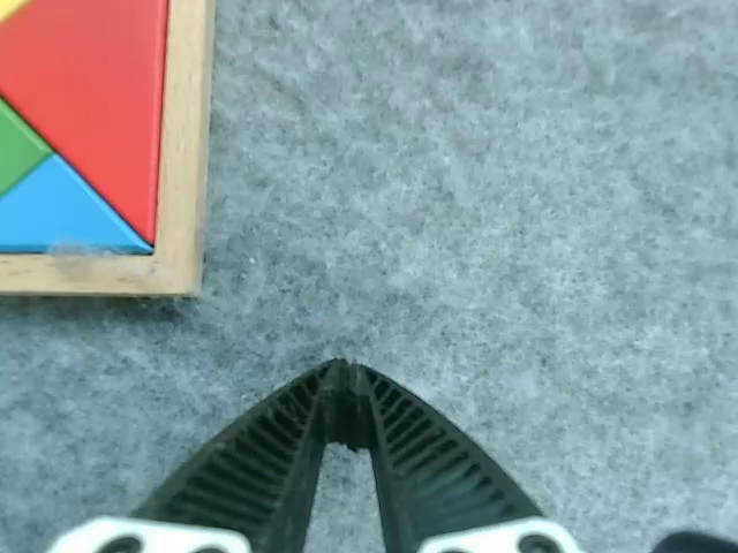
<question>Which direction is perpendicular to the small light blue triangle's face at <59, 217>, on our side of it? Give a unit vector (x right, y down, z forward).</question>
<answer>(0.06, -0.11, -0.99)</answer>
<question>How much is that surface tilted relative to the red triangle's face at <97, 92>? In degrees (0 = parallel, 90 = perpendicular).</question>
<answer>2°.</answer>
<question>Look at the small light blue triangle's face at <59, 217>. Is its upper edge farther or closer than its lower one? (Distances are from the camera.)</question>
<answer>Farther.</answer>
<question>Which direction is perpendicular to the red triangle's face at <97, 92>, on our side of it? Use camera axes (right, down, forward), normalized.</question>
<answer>(0.09, -0.13, -0.99)</answer>
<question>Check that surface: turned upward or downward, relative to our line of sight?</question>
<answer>Upward.</answer>
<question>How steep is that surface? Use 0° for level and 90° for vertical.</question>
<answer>1°.</answer>
